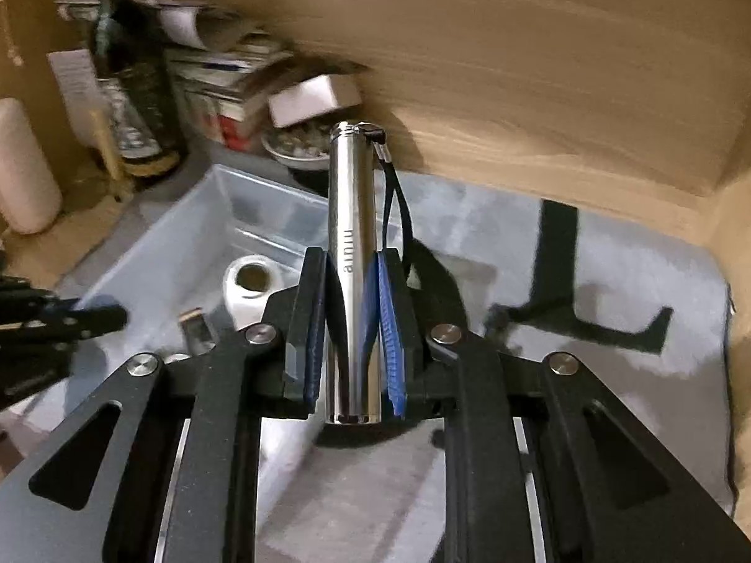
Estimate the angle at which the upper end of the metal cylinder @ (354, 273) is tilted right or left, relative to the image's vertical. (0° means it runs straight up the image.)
0 deg
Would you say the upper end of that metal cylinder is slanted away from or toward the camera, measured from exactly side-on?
Away
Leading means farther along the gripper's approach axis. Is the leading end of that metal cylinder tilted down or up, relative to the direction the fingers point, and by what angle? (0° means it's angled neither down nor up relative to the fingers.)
43 deg up
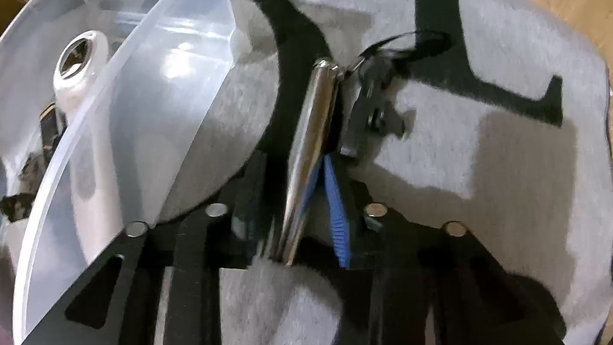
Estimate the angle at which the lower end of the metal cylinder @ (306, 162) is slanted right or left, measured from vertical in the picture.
12 deg left
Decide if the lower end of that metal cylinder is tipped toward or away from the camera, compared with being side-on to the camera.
Toward
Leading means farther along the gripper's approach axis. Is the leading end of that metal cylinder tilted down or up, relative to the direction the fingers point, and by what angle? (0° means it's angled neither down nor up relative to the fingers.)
46 deg up
